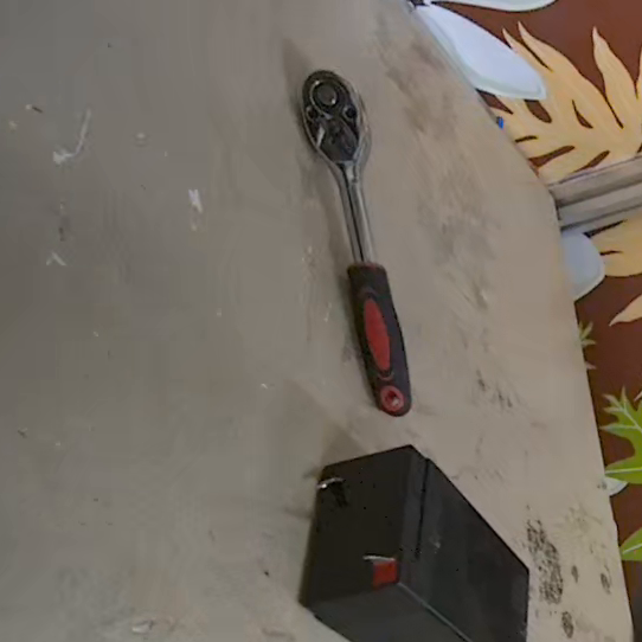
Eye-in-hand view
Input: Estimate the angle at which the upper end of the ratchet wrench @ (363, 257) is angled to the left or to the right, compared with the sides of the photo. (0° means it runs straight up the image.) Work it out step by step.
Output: Ends: upper (325, 70); lower (396, 415)
Result: 12° left.
